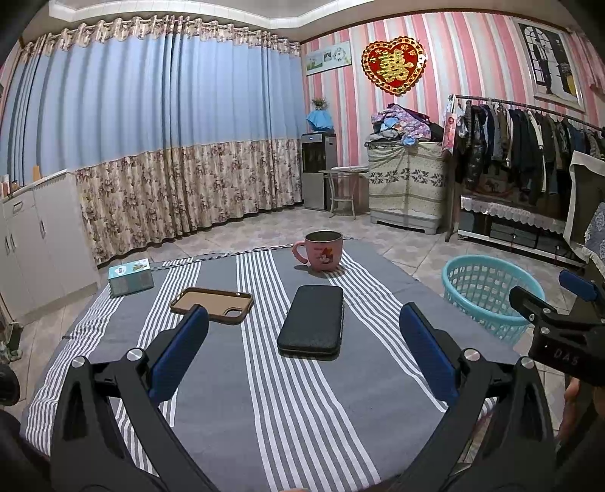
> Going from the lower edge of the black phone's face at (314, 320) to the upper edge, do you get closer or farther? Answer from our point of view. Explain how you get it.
Normal (right, down, forward): [-0.08, -0.93, -0.36]
Result: farther
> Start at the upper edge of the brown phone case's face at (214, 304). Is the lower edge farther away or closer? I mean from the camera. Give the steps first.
Normal (right, down, forward): [-0.04, -0.93, -0.37]
Result: closer
